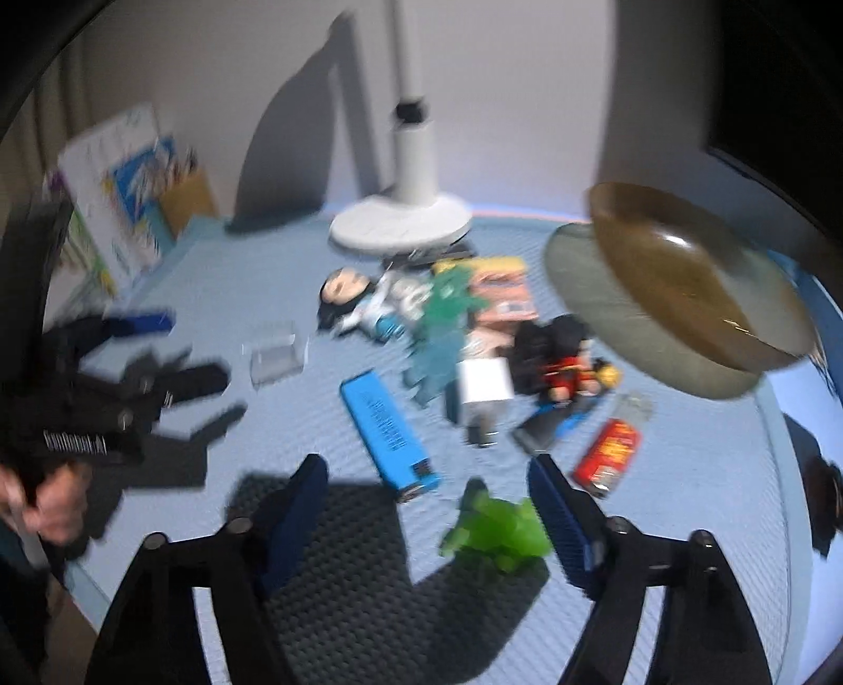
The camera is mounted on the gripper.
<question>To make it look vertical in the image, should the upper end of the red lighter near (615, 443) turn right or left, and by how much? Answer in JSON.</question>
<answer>{"turn": "left", "degrees": 27}</answer>
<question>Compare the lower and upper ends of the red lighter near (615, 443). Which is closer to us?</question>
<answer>Lower</answer>
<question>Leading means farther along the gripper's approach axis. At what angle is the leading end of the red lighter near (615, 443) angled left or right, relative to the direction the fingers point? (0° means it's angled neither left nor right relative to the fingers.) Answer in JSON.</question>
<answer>{"direction": "right", "degrees": 48}</answer>
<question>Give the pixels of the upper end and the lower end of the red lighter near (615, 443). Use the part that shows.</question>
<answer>(638, 393) and (588, 492)</answer>
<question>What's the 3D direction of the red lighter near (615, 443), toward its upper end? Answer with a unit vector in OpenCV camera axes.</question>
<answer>(0.71, -0.43, 0.56)</answer>
